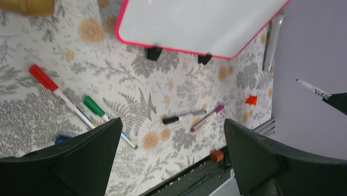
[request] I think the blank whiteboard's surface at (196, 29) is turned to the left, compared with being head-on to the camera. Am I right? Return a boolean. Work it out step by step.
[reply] Normal (right, down, forward): [0.41, 0.80, -0.44]
Result: false
